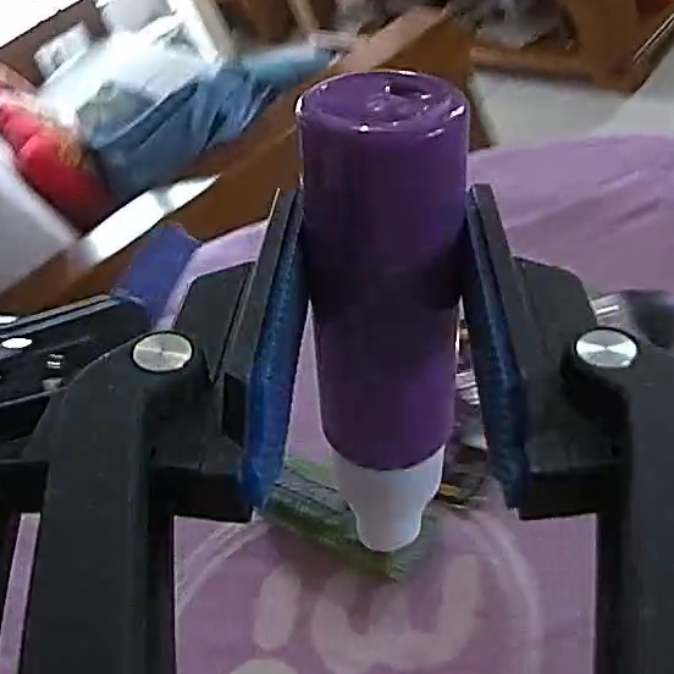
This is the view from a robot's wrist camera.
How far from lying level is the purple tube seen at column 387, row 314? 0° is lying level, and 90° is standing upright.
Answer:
69°
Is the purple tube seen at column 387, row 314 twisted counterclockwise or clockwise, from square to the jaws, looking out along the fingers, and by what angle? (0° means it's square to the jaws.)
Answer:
1° counterclockwise
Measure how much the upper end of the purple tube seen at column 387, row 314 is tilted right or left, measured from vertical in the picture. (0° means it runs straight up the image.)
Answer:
1° left
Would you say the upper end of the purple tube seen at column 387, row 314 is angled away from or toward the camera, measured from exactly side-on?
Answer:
Toward the camera
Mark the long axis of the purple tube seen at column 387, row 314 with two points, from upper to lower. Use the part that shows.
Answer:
column 384, row 71 and column 390, row 553
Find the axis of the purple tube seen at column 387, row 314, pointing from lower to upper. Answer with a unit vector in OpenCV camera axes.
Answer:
(-0.04, -0.74, -0.67)
